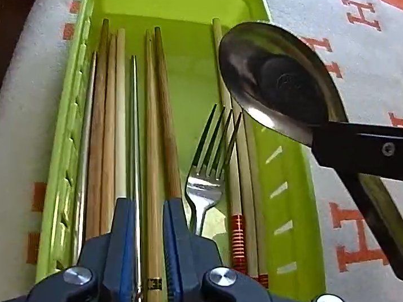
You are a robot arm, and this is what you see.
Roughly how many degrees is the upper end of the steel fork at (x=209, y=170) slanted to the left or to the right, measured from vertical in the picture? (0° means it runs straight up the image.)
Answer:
right by 14°
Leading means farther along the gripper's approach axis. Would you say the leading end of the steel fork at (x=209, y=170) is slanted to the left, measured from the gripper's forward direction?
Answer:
no
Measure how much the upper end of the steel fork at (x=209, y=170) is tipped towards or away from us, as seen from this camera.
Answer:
away by 32°
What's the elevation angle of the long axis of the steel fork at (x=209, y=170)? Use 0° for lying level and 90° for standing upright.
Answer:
4°
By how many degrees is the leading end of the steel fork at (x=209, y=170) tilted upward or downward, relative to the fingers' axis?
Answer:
up by 38°
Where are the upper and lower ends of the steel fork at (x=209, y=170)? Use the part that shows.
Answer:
(x=223, y=106) and (x=192, y=233)
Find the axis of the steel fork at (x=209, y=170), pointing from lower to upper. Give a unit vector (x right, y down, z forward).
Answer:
(0.21, -0.81, 0.55)
